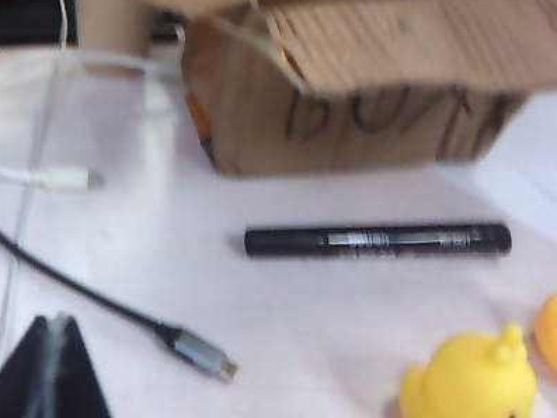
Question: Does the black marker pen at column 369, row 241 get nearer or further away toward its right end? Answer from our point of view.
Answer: further away

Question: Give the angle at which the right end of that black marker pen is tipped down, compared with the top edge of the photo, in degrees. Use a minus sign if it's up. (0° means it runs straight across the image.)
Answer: -1

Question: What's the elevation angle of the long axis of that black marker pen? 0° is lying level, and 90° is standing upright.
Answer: 1 degree

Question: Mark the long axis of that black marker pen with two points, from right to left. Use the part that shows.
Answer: column 511, row 238 and column 244, row 243

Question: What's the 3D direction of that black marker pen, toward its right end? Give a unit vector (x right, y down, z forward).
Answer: (0.95, -0.04, 0.31)

